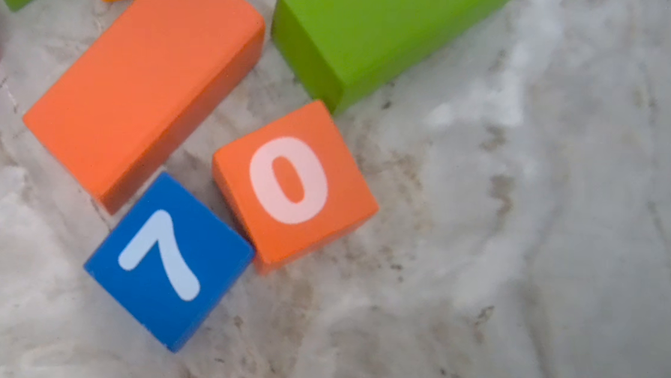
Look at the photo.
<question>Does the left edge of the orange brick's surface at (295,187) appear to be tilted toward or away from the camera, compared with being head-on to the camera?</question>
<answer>toward the camera</answer>
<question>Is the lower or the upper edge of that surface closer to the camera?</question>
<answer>the lower edge</answer>
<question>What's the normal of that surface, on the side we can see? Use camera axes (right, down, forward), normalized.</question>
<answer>x=0.28, y=-0.34, z=-0.90</answer>
